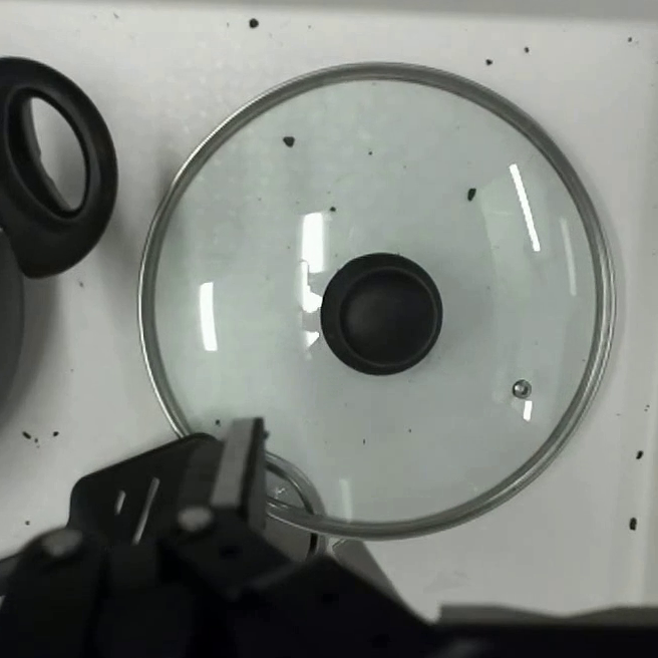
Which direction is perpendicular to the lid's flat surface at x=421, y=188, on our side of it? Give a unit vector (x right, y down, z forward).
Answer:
[0.01, 0.07, -1.00]
